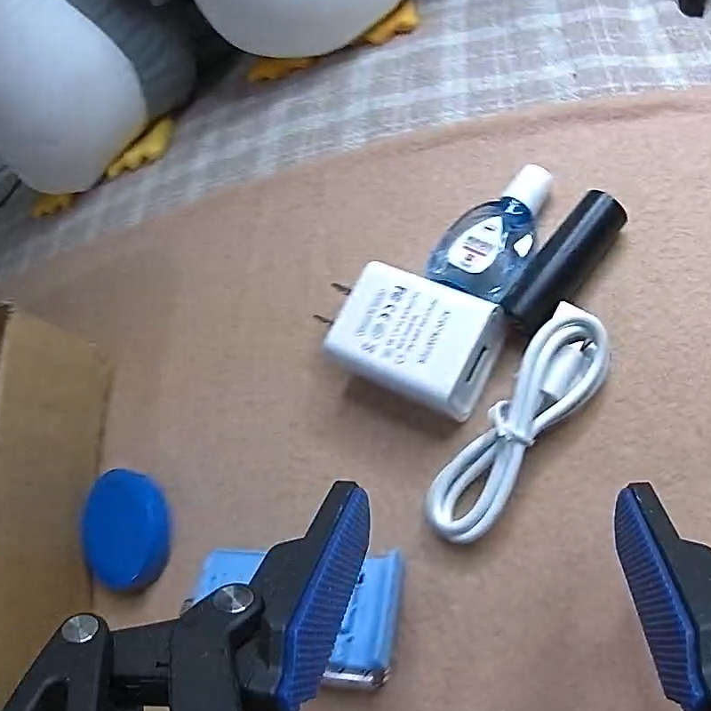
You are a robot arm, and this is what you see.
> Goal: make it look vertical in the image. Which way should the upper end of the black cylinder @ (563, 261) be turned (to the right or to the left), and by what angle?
Turn it left by 38 degrees.
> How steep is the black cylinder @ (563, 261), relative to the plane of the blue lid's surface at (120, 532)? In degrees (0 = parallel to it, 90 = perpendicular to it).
2 degrees.
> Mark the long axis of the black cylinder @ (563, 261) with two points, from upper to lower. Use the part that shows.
(613, 197) and (513, 325)
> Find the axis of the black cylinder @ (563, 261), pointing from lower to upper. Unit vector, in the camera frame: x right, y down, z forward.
x=0.63, y=-0.78, z=-0.01
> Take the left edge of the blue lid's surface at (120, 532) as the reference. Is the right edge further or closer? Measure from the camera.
Closer.
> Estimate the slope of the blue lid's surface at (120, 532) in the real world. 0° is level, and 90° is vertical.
4 degrees.
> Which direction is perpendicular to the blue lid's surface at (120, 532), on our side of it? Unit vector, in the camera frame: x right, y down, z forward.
x=-0.38, y=-0.35, z=-0.85
